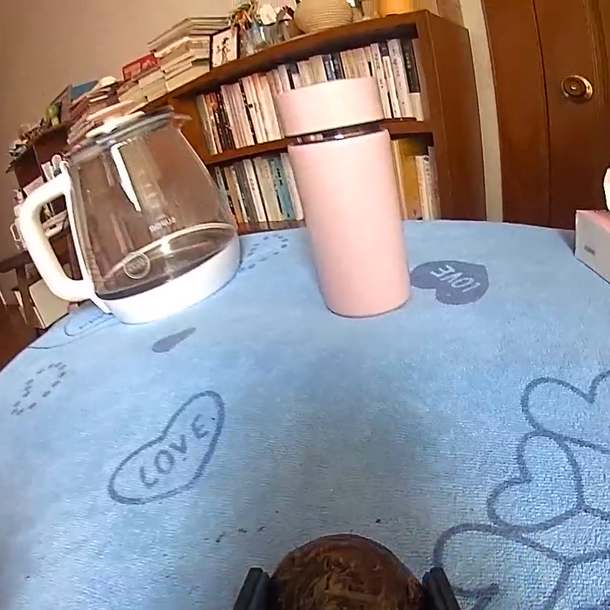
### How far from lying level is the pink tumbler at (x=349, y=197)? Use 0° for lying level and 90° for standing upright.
89°

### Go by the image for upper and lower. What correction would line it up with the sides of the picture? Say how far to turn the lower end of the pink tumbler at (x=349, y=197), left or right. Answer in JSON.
{"turn": "left", "degrees": 11}

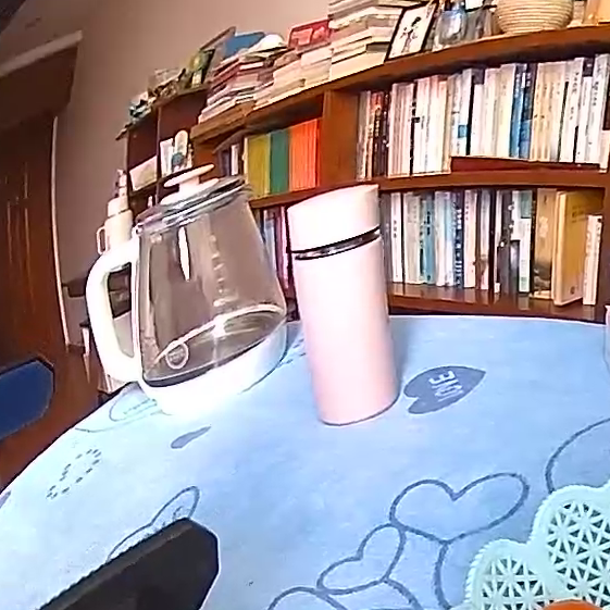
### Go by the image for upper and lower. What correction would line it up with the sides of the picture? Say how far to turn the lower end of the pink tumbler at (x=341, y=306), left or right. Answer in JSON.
{"turn": "left", "degrees": 9}

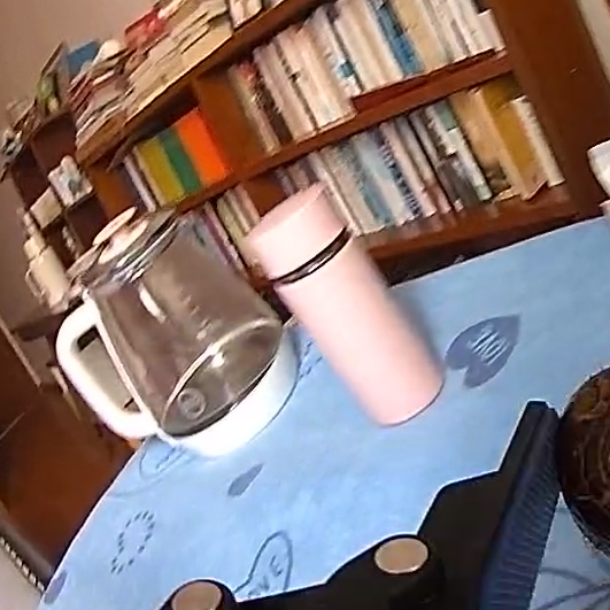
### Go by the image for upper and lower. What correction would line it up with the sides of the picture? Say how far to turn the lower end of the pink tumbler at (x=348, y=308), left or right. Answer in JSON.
{"turn": "left", "degrees": 32}

